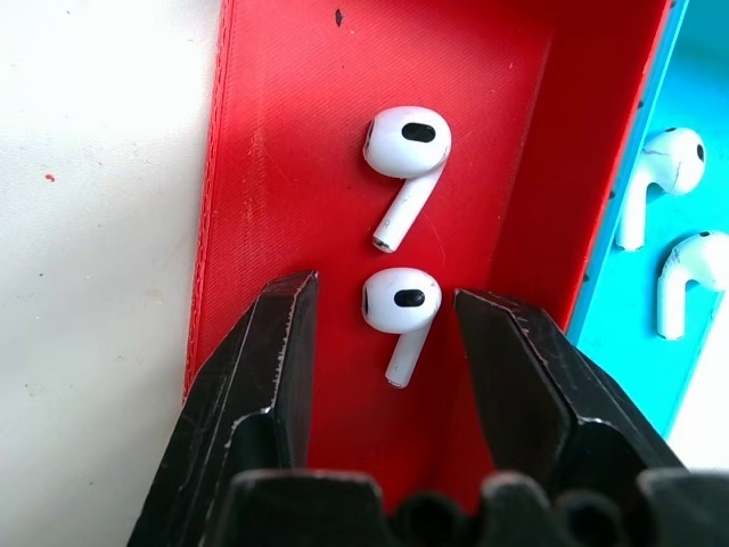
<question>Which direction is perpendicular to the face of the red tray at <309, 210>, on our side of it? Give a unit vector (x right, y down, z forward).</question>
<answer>[0.19, 0.25, -0.95]</answer>
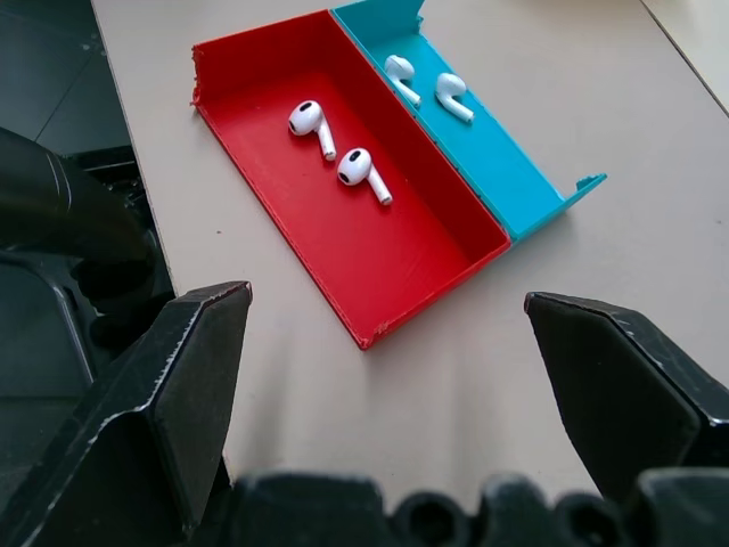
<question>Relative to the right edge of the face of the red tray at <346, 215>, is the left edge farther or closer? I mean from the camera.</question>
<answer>Closer</answer>
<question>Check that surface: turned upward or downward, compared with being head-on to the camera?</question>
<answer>Up</answer>
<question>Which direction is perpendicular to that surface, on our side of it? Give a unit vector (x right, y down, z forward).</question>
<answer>[0.20, -0.38, -0.90]</answer>
